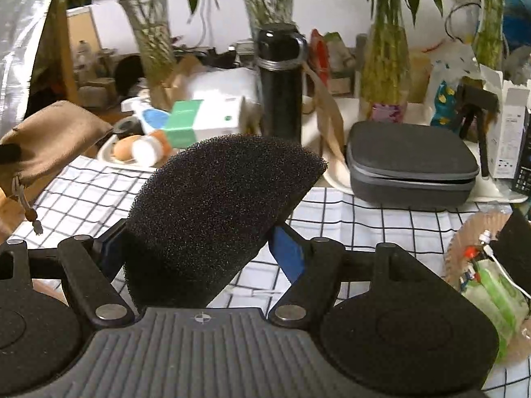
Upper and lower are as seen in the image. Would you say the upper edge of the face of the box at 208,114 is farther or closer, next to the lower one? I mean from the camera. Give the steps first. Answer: Normal (right, down, forward): (-0.13, -0.59, -0.80)
Result: farther
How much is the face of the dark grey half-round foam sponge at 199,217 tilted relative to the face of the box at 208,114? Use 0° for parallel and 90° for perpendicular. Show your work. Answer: Normal (right, down, forward): (0.21, -0.04, -0.98)
Other normal: (-0.13, -0.59, -0.80)
Result: 39 deg
